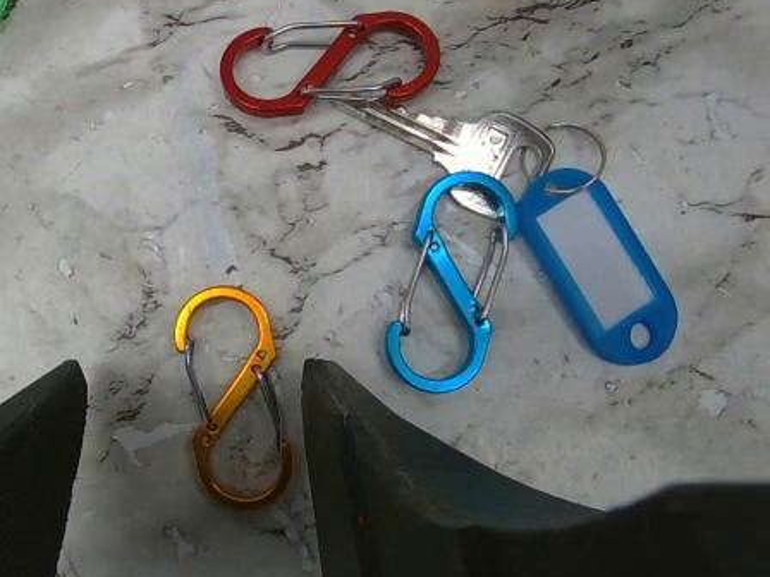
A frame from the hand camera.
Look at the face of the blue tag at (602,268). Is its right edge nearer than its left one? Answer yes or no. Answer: No.
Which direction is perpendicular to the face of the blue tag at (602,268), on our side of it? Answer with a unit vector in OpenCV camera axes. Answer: [0.26, -0.07, -0.96]
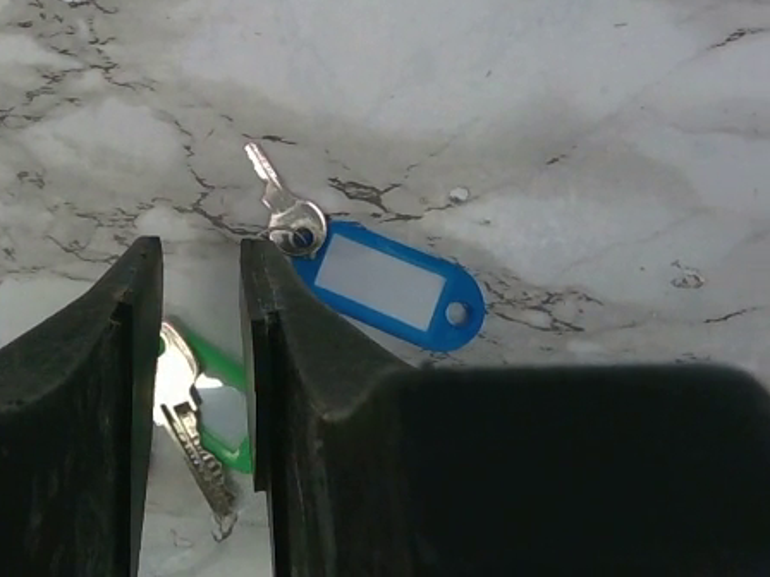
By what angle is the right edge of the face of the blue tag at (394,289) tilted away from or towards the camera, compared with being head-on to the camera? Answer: 4° away.
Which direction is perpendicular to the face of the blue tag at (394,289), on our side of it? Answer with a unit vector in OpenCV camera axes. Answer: [0.06, 0.11, -0.99]
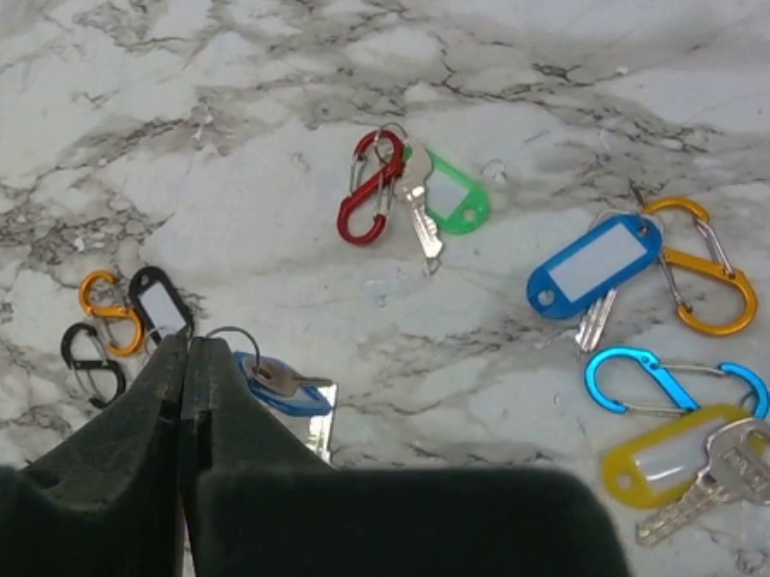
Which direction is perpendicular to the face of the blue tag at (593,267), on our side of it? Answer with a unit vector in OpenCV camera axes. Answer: [-0.41, -0.26, -0.87]
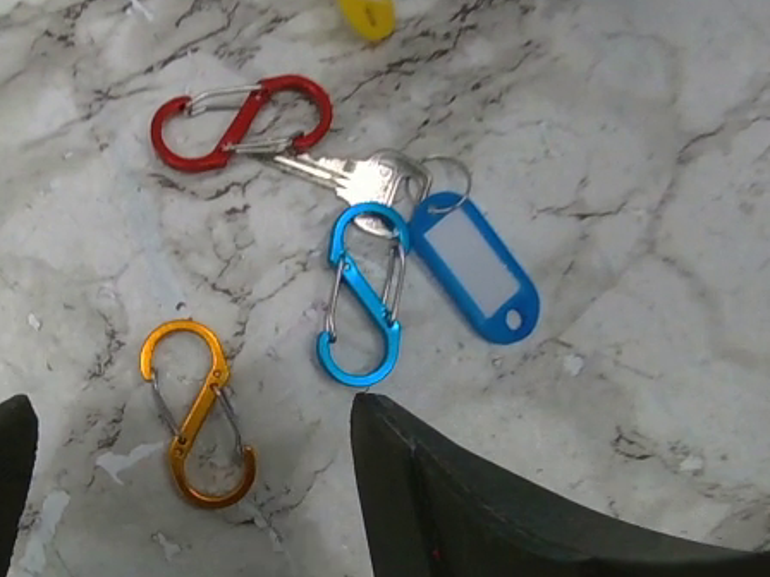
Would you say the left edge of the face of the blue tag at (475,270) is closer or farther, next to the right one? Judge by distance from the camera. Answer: Closer.
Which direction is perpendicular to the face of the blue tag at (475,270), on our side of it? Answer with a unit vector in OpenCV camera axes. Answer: [0.37, -0.13, -0.92]
